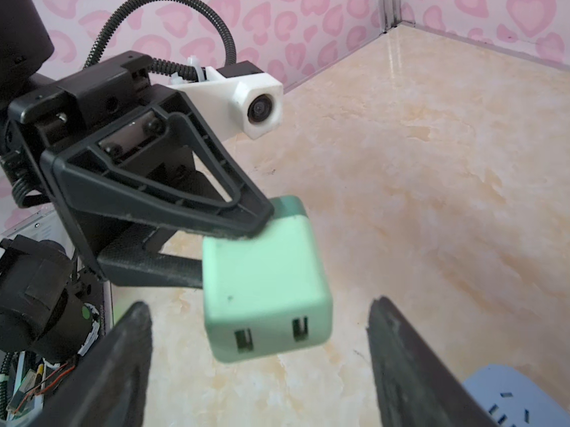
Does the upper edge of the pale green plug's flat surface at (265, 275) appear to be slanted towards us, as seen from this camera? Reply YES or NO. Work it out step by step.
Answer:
Normal (right, down, forward): (-0.05, -0.66, -0.75)
Result: NO
